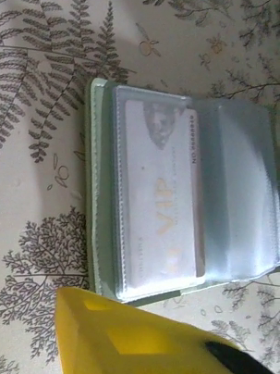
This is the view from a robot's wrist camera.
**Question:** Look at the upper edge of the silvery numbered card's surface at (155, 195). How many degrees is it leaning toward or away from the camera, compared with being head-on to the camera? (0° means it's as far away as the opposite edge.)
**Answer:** Away from the camera by 2 degrees.

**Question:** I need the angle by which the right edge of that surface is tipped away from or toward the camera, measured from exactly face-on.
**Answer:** Away from the camera by 50 degrees.

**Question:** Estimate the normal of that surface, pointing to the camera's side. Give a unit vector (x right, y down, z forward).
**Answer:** [0.74, -0.04, -0.67]

